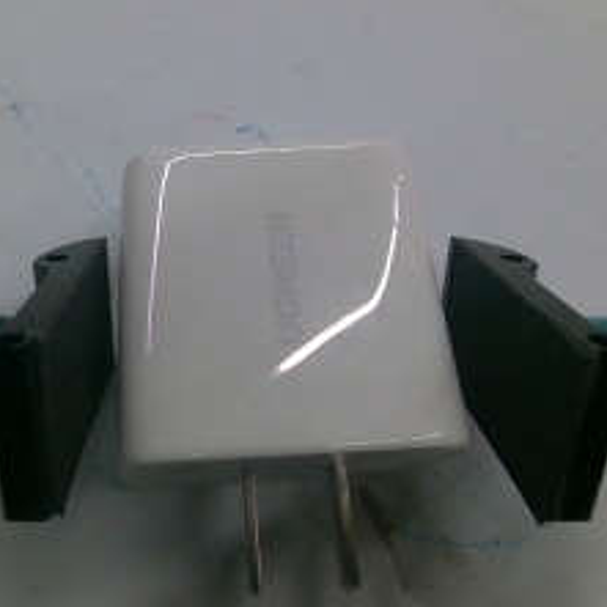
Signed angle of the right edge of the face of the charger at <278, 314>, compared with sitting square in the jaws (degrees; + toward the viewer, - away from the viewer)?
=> 1
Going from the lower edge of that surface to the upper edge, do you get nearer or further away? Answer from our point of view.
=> further away
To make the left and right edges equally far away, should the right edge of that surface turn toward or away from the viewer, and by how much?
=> turn it 4° toward the viewer
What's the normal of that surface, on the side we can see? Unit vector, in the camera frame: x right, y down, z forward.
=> x=0.11, y=-0.33, z=-0.94
